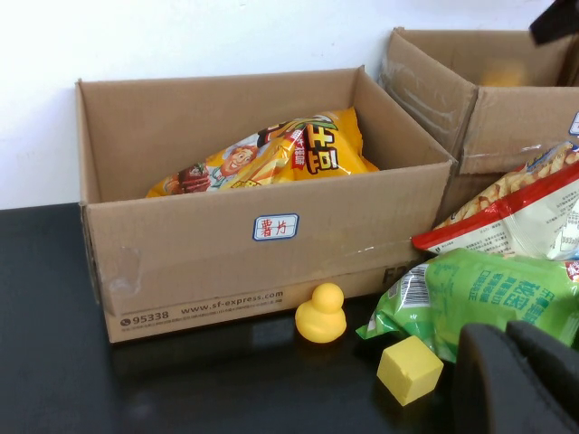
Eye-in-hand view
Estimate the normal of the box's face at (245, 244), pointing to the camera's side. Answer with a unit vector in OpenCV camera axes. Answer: (0.33, 0.60, -0.72)
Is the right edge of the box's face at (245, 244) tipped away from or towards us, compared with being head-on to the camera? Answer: away from us
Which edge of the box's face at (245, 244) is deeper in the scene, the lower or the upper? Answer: the lower edge
